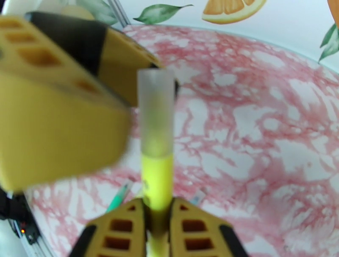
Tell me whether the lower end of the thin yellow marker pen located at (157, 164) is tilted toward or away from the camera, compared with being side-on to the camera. Away
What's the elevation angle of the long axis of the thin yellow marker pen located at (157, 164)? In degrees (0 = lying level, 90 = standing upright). 42 degrees
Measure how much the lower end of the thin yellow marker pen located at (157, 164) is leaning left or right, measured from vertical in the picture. Right by 1 degree
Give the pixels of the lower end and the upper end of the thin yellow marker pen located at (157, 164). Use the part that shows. (160, 256) and (155, 68)
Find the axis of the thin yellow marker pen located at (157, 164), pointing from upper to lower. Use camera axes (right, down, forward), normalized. x=0.01, y=0.97, z=0.24
